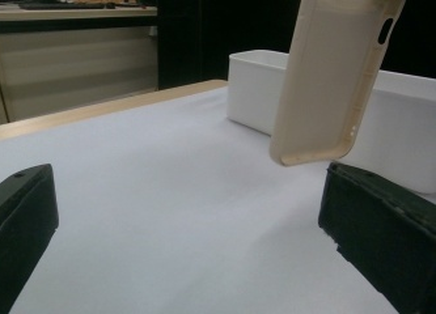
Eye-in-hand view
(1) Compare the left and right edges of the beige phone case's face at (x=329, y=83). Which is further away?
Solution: The right edge
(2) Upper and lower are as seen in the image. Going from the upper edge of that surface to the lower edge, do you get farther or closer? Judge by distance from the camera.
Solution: Farther
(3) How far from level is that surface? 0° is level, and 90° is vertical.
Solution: 82 deg
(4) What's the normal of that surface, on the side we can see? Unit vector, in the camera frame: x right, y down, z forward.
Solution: x=0.51, y=0.39, z=-0.77
